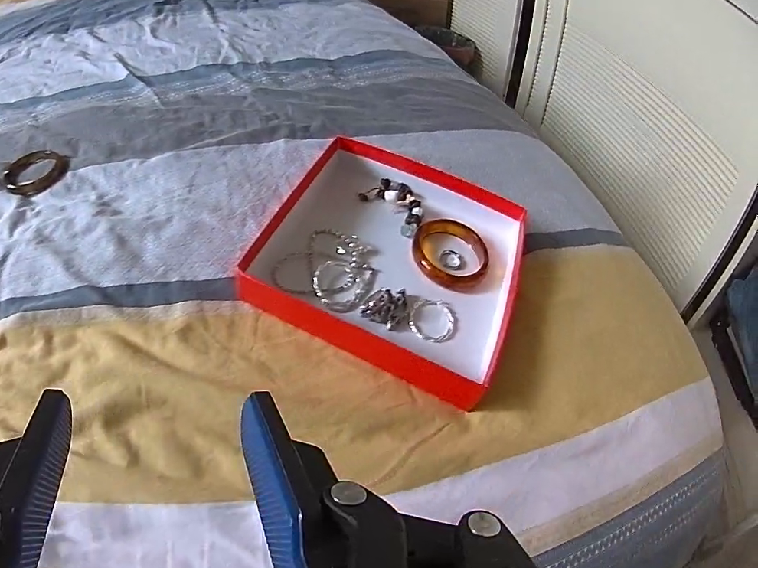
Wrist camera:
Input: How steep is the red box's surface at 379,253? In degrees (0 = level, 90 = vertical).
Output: 3 degrees
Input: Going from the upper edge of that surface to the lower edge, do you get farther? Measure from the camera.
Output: No
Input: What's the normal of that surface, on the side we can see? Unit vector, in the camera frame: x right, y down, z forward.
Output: x=0.19, y=-0.61, z=-0.77
